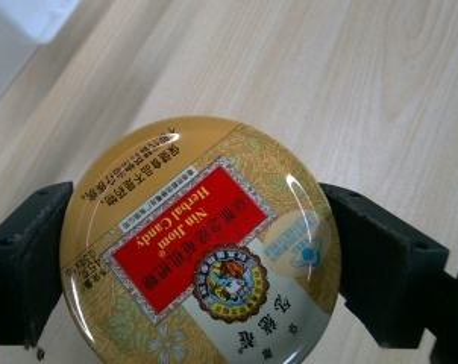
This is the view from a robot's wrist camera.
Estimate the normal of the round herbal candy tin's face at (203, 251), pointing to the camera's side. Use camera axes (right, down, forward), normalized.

x=0.18, y=-0.19, z=-0.96

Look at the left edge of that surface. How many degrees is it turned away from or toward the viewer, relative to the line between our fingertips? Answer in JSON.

{"direction": "away", "degrees": 1}

